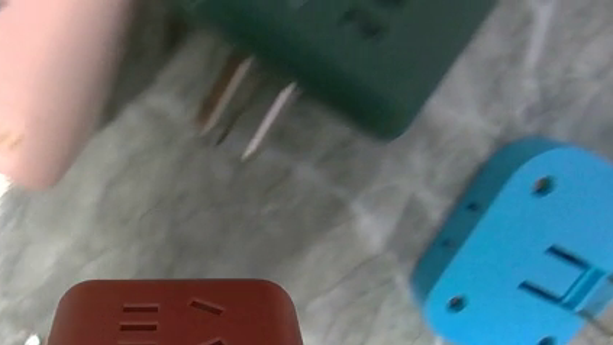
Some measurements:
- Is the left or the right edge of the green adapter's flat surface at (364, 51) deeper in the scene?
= Right
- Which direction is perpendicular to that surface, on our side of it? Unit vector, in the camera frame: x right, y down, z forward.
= x=0.29, y=0.22, z=-0.93
